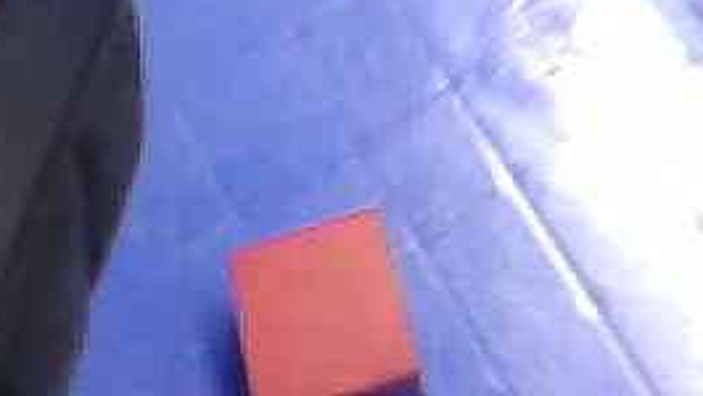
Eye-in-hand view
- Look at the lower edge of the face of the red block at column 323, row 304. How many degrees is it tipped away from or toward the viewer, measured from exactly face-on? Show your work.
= Normal (right, down, forward): (-0.10, -0.30, -0.95)
Result: 14 degrees toward
